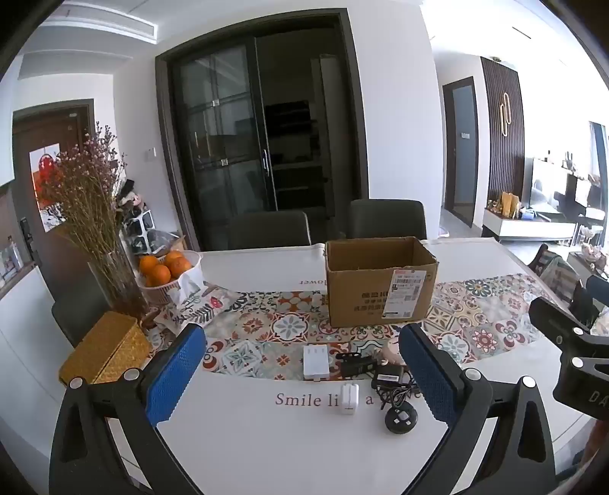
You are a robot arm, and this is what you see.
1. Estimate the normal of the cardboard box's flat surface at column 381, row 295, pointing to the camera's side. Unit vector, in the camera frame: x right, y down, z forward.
(-0.08, 0.43, -0.90)
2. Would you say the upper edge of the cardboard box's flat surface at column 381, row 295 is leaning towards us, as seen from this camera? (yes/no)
Yes.
